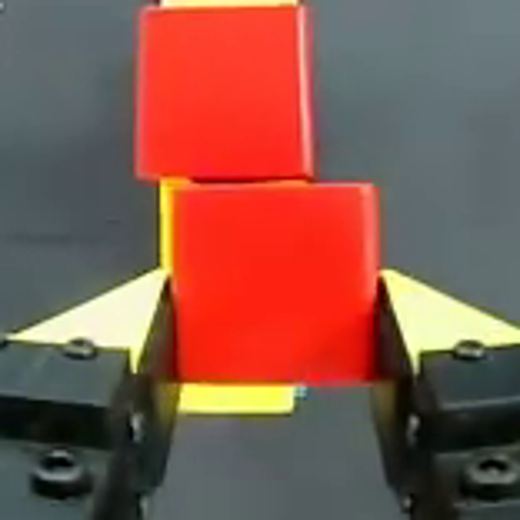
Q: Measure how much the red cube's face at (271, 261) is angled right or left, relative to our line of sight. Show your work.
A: Normal (right, down, forward): (-0.09, -0.41, -0.91)
Result: left by 5°
